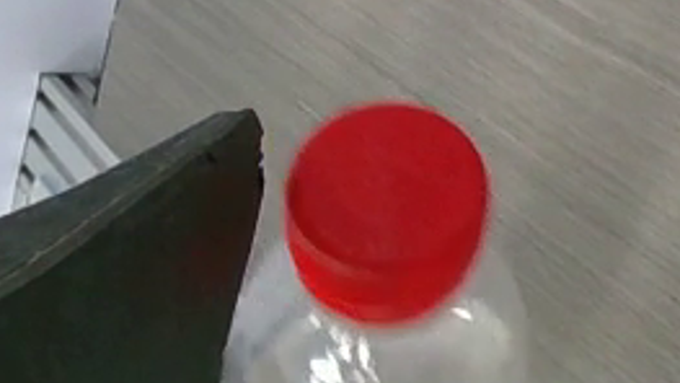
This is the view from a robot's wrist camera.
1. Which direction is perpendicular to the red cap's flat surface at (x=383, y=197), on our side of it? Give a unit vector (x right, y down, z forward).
(-0.06, -0.48, -0.88)
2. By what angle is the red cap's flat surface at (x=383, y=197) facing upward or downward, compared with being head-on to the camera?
Up by 28°.
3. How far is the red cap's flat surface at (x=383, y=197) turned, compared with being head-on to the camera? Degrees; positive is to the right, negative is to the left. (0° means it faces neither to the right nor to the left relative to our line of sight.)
-1
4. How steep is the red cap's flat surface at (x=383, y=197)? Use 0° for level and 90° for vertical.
58°.
